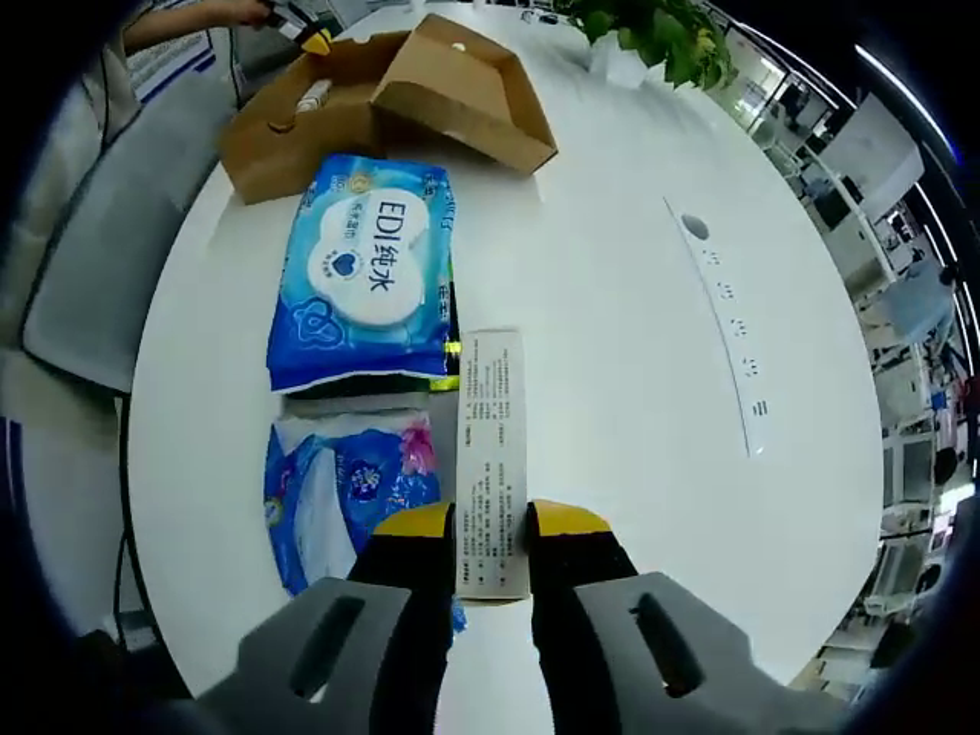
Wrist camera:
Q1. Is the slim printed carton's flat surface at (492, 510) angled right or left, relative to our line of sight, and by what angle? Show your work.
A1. Normal (right, down, forward): x=-0.06, y=-0.52, z=-0.85
Result: left by 3°

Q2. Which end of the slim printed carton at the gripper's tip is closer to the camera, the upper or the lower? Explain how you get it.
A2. Ends: upper (490, 329); lower (491, 601)
Axis, lower to upper (right, down, forward): x=0.00, y=-0.86, z=0.51
Result: the lower end

